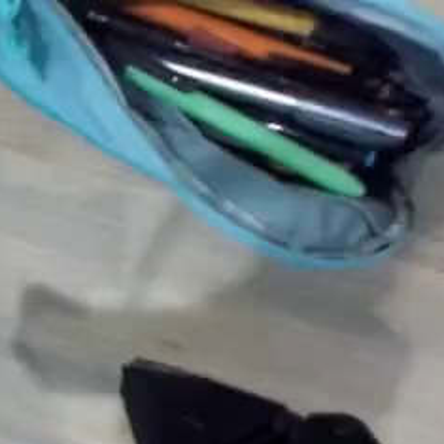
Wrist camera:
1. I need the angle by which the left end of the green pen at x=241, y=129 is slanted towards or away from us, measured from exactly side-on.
0°
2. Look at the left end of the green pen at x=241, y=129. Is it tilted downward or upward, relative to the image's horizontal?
up
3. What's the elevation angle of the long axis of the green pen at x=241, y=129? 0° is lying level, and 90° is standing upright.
2°
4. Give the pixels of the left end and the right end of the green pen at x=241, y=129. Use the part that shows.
x=125, y=68 and x=364, y=194
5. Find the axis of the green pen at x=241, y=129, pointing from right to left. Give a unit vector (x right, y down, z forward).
(-0.85, -0.52, -0.05)
